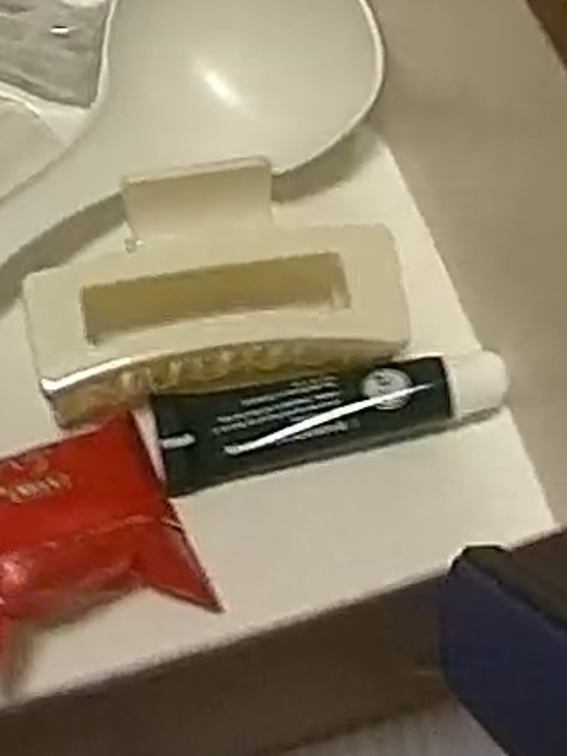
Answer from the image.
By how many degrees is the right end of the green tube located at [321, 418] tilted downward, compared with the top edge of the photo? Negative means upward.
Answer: -11
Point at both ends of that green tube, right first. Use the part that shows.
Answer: [486, 383] and [155, 451]
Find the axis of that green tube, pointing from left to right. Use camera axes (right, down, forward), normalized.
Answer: x=0.98, y=-0.19, z=-0.01
